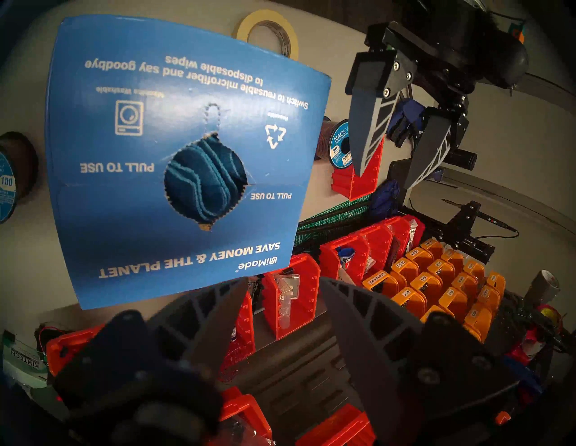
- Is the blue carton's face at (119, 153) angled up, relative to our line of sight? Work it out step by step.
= Normal (right, down, forward): [0.57, 0.42, -0.71]
Result: No.
